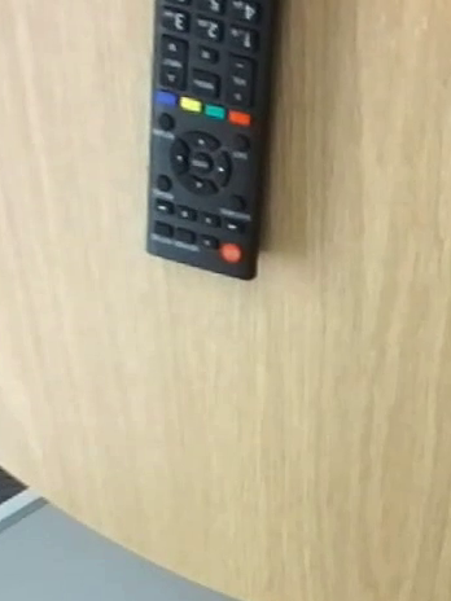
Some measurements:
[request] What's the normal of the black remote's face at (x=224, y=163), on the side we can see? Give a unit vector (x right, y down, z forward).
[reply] [-0.47, 0.25, -0.85]
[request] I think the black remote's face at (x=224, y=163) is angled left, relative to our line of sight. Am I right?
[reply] Yes
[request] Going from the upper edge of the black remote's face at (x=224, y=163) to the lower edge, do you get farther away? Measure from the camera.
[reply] Yes
